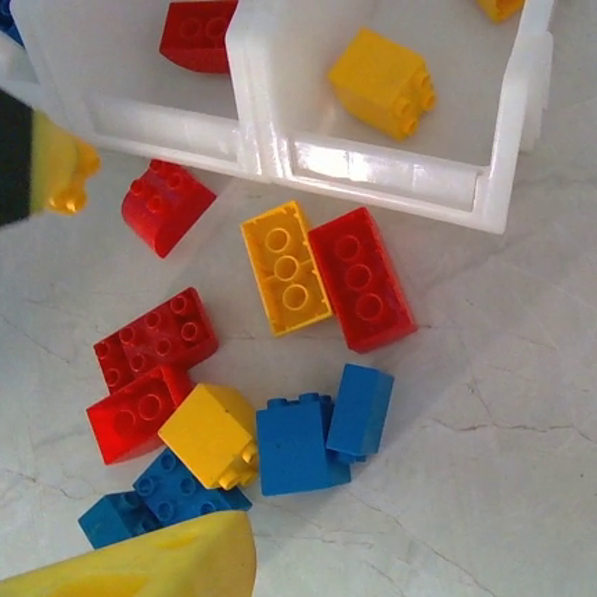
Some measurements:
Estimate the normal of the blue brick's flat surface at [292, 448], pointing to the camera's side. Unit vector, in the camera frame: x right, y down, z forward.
(-0.40, -0.22, -0.89)

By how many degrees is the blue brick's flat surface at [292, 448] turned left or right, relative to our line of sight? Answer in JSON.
{"direction": "left", "degrees": 24}

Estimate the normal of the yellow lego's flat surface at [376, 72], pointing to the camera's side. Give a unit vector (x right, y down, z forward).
(-0.38, -0.20, -0.90)

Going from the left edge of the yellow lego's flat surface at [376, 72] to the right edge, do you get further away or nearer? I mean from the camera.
Nearer.

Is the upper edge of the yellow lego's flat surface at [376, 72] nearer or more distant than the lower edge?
More distant.

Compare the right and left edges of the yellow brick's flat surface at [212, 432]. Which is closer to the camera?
The right edge.

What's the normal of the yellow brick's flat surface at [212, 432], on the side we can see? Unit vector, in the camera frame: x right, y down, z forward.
(-0.39, -0.23, -0.89)

